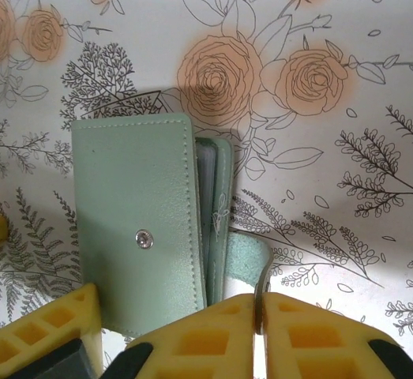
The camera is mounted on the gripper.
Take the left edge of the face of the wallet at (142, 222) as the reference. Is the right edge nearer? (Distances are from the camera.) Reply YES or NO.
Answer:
YES
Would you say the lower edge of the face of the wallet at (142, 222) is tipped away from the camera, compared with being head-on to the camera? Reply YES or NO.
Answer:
YES
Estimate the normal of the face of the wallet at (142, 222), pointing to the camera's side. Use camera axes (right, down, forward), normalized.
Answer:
(-0.53, 0.17, -0.83)
